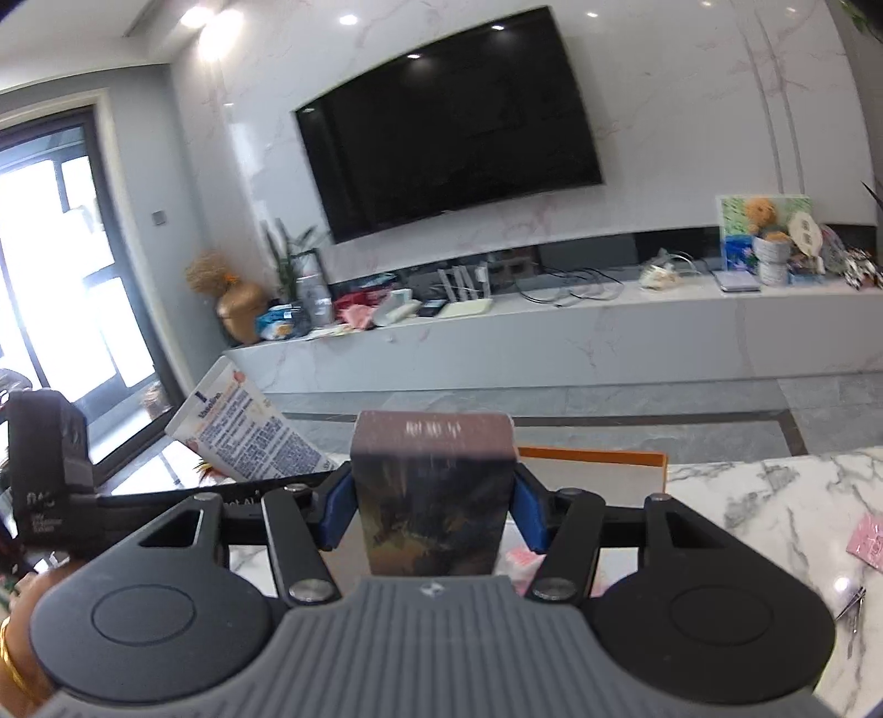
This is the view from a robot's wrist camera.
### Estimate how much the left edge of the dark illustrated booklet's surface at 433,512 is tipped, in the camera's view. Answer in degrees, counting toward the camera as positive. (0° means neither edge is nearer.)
-5

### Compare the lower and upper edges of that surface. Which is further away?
lower

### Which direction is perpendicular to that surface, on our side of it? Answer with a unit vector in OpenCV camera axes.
[-0.04, 0.36, -0.93]

